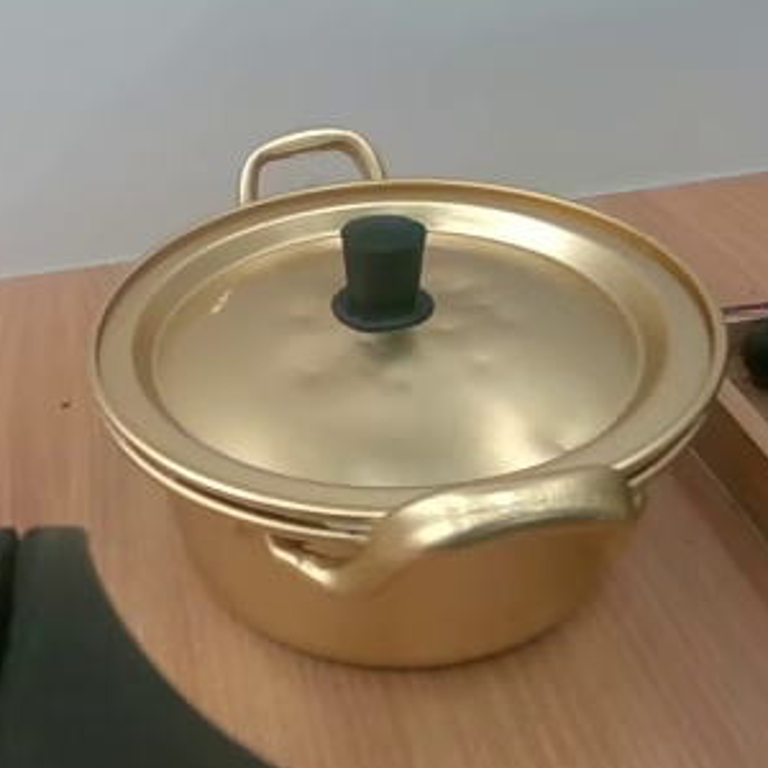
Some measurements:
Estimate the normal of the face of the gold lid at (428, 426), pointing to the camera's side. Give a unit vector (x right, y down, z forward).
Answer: [-0.03, -0.80, -0.59]
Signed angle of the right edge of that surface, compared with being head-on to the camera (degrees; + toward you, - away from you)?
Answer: 0
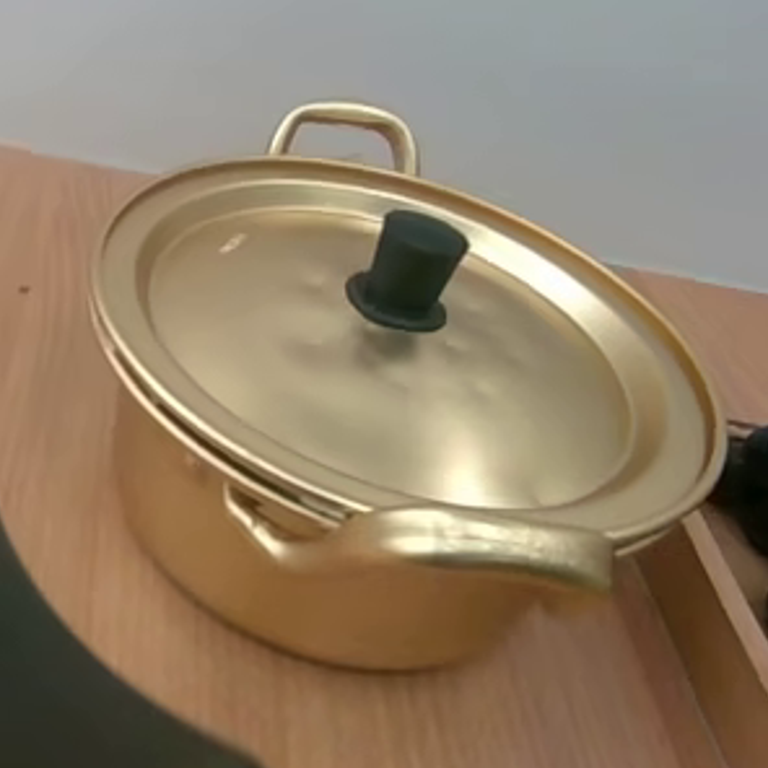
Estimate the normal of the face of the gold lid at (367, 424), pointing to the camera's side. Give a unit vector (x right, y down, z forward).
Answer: [0.30, -0.76, -0.58]
